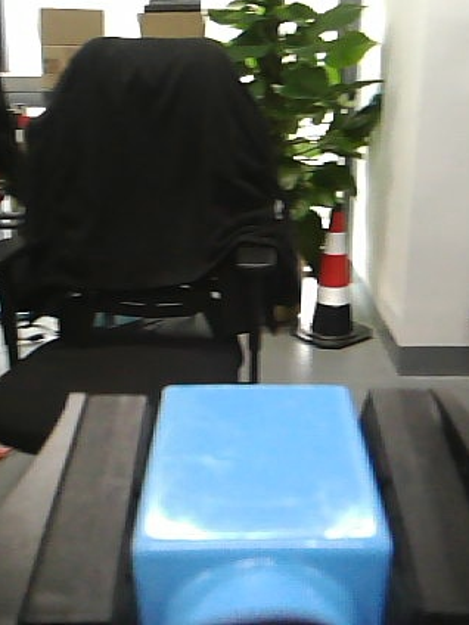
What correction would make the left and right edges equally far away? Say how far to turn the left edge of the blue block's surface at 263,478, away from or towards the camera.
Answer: Turn it away from the camera by 5 degrees
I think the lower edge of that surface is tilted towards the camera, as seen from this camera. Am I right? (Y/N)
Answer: Y
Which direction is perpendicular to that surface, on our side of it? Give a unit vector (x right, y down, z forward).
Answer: [0.03, -0.90, -0.44]
